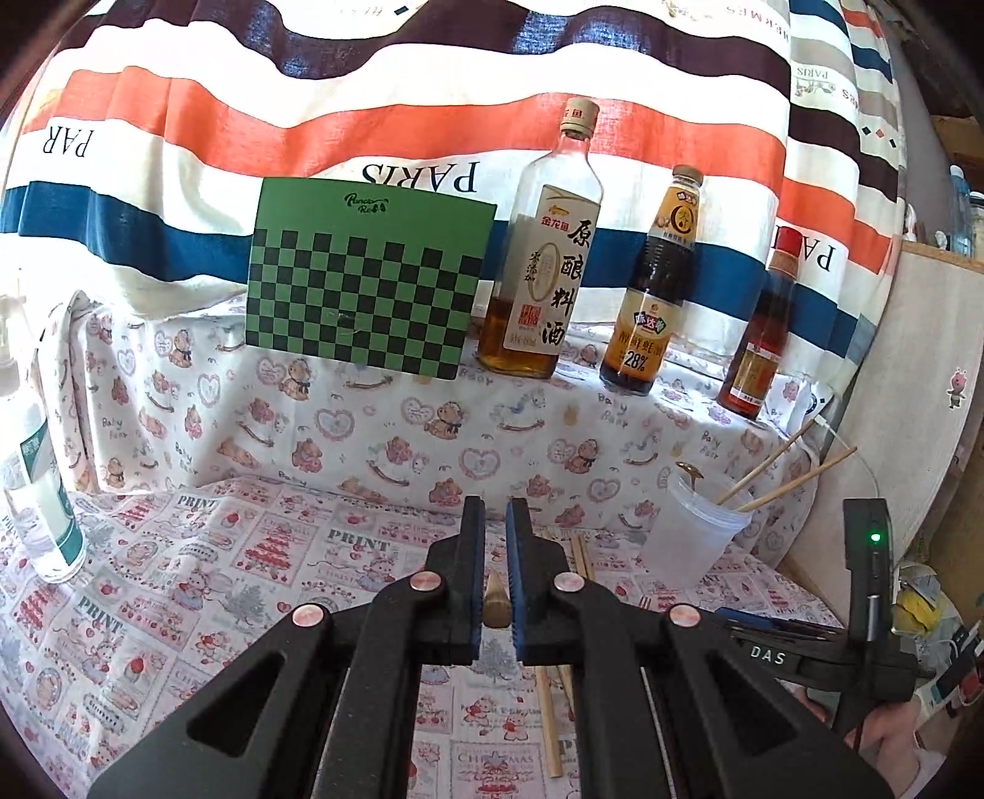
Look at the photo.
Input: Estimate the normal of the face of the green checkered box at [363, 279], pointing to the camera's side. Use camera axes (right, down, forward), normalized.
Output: (0.08, 0.43, -0.90)
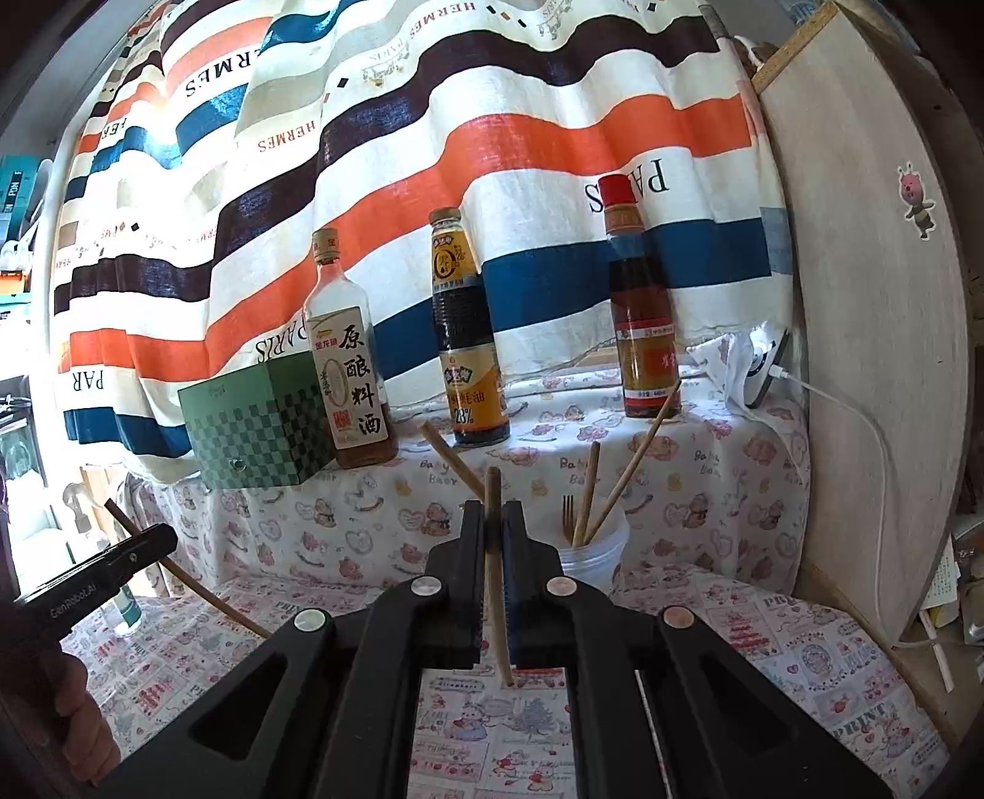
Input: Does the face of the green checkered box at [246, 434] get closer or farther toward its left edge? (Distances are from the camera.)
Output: Farther
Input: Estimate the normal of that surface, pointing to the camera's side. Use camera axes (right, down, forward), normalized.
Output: (-0.10, 0.24, -0.97)
